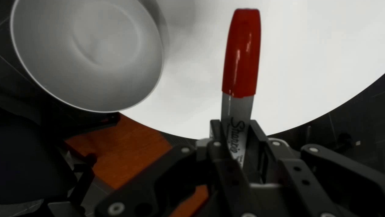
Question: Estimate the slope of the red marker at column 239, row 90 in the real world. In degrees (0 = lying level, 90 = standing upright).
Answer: 15°

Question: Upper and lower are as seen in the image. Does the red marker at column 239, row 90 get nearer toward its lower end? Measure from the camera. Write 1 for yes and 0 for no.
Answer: 0

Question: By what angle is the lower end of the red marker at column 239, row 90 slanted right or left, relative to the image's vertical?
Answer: left by 5°

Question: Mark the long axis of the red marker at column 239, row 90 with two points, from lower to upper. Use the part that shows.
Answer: column 232, row 165 and column 246, row 9

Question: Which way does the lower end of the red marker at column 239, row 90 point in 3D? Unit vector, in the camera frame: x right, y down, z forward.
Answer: [0.00, 0.93, 0.37]

